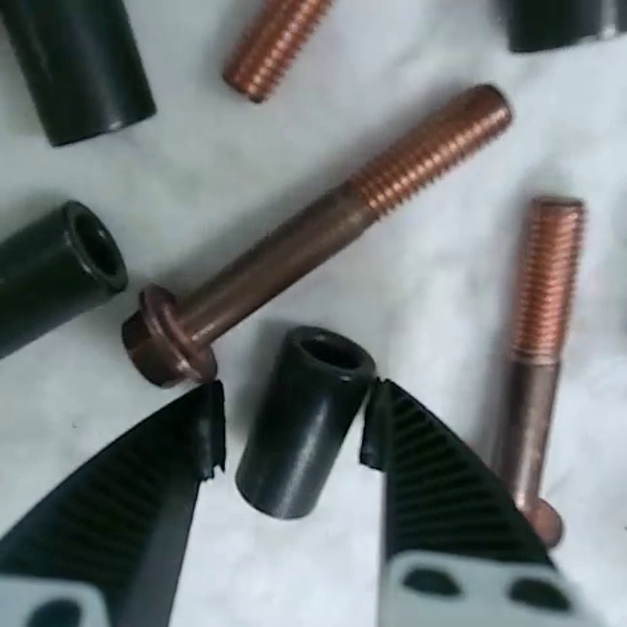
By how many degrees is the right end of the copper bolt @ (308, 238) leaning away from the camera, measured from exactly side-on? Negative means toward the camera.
-2
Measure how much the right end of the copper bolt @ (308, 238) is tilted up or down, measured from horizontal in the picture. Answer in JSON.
{"direction": "up", "degrees": 36}
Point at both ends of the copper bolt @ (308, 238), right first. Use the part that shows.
(504, 96) and (134, 364)
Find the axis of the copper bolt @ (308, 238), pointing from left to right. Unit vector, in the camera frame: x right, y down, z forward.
[0.82, -0.57, -0.09]
